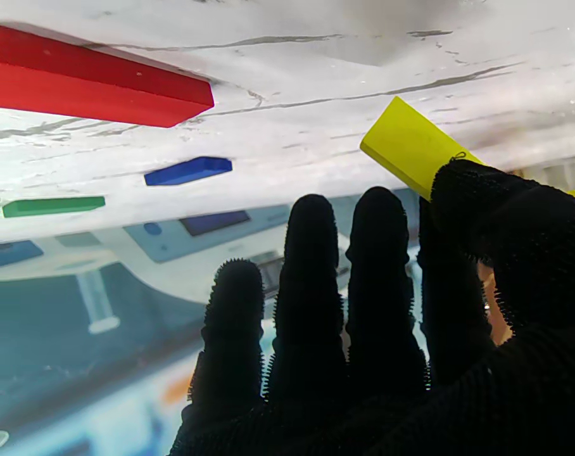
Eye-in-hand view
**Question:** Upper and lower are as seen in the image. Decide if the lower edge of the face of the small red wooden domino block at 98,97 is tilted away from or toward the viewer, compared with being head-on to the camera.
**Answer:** Away.

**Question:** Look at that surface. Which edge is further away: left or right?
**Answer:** Right.

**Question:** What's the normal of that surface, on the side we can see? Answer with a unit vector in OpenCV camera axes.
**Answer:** (0.23, 0.97, -0.02)

